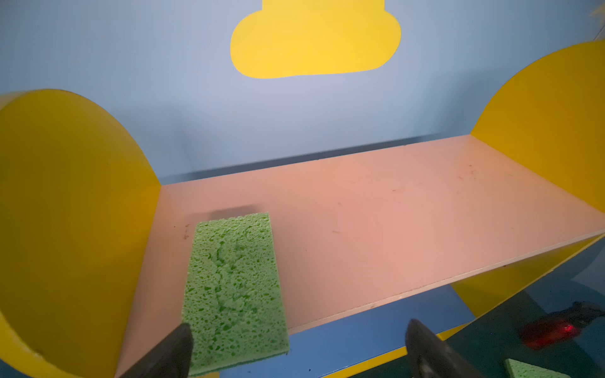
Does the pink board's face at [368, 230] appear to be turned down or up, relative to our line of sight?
Up
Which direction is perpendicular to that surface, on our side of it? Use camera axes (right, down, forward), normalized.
x=0.02, y=-0.75, z=-0.66
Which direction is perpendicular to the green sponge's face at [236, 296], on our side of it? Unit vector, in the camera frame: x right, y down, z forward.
x=0.06, y=-0.76, z=-0.65
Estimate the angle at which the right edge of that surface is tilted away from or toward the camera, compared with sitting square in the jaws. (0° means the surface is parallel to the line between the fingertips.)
2 degrees away from the camera
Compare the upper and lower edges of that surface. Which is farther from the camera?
The upper edge
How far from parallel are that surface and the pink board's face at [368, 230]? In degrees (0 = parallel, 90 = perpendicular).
2 degrees
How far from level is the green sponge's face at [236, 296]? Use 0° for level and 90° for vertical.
2 degrees
